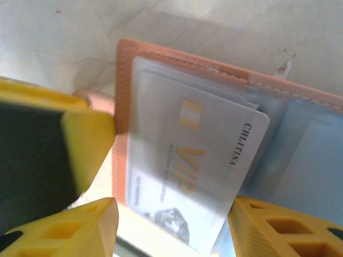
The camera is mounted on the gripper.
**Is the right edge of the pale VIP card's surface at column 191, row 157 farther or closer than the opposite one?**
closer

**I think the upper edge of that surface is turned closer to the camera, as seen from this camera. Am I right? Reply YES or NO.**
YES

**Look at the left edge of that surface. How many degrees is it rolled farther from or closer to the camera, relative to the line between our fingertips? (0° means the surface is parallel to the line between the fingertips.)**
farther by 30 degrees

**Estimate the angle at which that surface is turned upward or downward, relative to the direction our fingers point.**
up by 8 degrees

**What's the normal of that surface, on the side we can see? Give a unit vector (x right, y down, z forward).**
x=-0.49, y=0.28, z=-0.83

